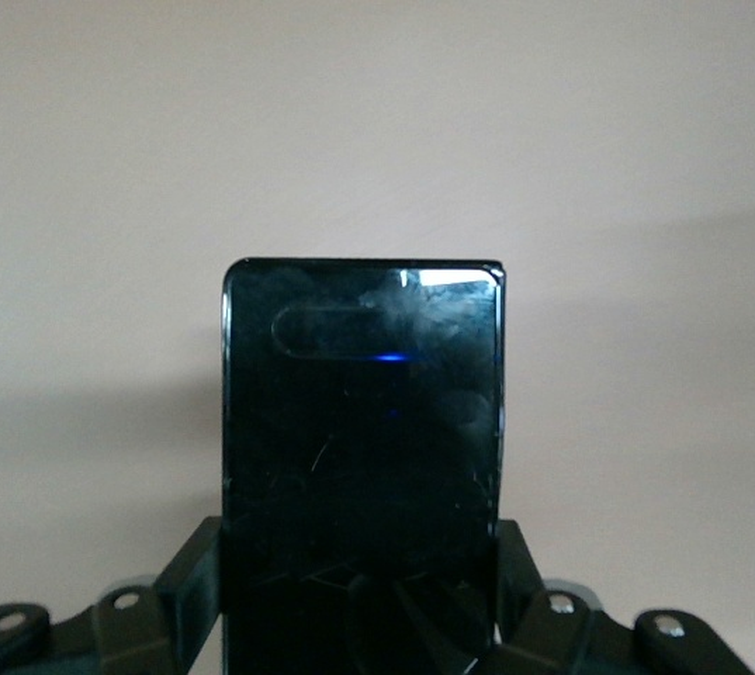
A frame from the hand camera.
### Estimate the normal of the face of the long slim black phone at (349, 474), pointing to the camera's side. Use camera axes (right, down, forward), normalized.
x=-0.01, y=0.00, z=-1.00

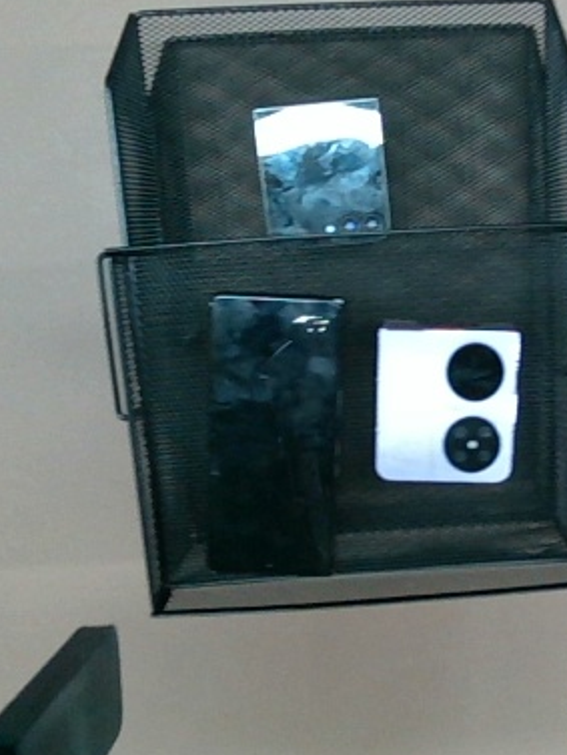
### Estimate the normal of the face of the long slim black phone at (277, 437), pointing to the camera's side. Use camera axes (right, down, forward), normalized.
x=-0.15, y=0.21, z=-0.97

